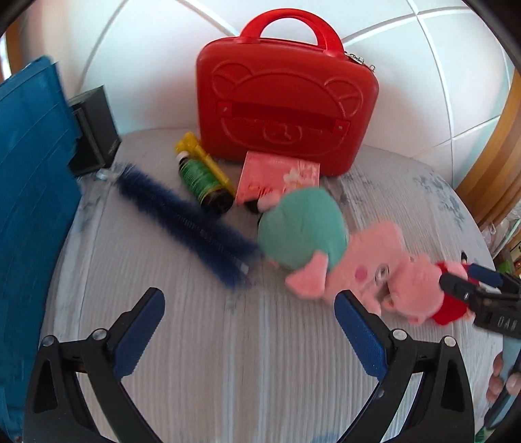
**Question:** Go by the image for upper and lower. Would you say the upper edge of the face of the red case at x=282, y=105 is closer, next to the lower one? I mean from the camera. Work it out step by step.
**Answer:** Normal (right, down, forward): x=-0.11, y=0.76, z=-0.64
Result: Yep

